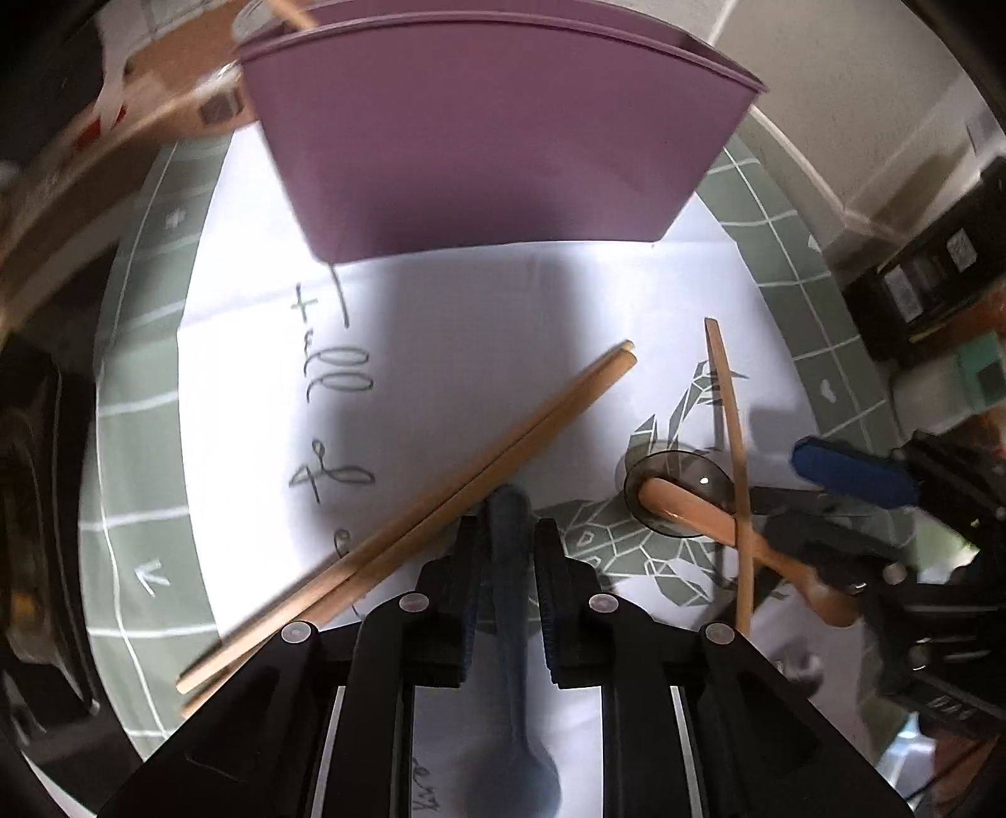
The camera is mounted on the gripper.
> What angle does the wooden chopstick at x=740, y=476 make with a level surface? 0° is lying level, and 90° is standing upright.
9 deg.
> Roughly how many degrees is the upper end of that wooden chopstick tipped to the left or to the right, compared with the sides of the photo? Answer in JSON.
{"direction": "left", "degrees": 6}
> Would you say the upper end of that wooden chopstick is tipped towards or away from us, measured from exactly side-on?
Away.
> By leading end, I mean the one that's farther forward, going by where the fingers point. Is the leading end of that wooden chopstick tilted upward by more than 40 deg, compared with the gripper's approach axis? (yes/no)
Yes.
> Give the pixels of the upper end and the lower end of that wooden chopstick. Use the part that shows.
x=709, y=317 and x=745, y=637
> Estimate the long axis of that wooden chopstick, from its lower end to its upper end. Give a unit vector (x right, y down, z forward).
x=0.09, y=-0.89, z=0.45
